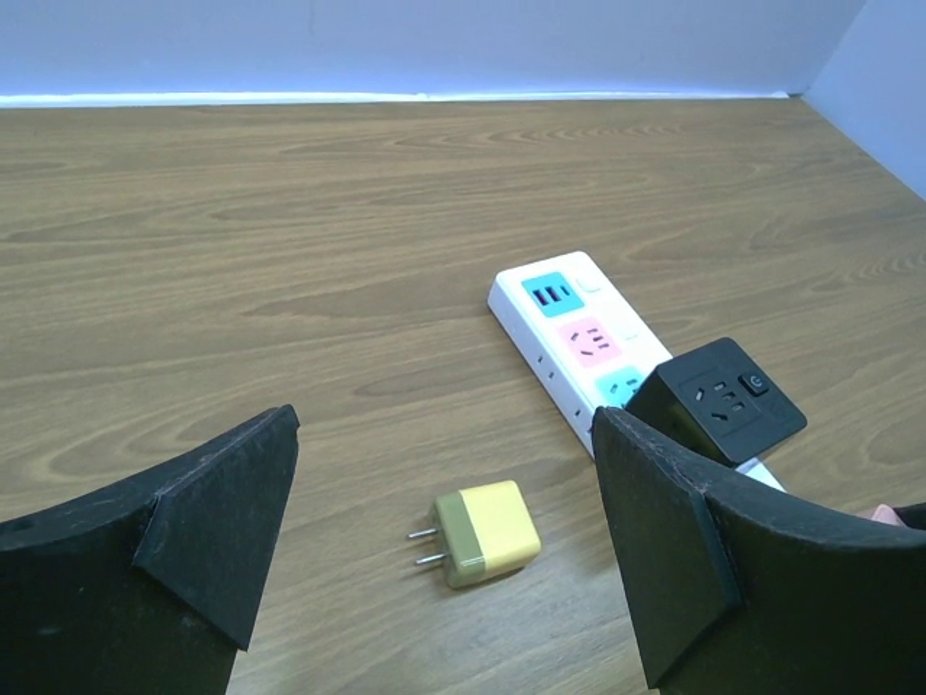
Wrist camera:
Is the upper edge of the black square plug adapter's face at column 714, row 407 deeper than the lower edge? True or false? true
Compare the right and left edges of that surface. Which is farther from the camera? the right edge
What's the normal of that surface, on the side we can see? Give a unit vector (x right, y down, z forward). x=0.20, y=-0.60, z=-0.77
